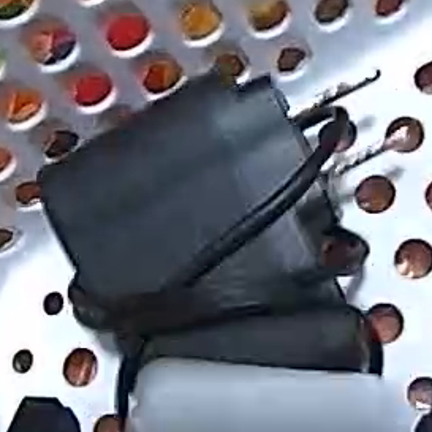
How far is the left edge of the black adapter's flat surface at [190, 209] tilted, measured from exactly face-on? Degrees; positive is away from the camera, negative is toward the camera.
17

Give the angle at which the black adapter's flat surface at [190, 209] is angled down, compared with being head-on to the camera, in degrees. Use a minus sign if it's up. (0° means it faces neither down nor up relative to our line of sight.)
-14

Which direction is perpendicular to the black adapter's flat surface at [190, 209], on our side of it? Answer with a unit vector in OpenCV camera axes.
(-0.26, -0.23, -0.94)

